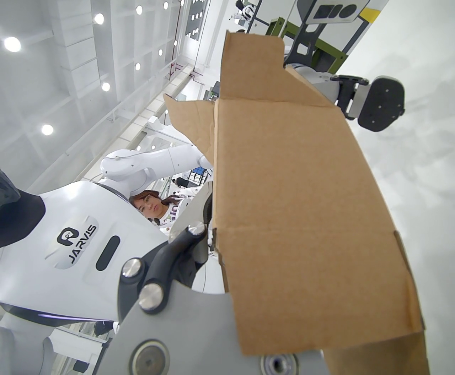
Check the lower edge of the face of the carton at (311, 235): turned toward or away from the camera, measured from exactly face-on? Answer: toward the camera
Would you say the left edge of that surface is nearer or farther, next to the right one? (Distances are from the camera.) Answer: nearer
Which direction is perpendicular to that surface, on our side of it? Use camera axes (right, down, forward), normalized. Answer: [0.09, -0.44, -0.89]
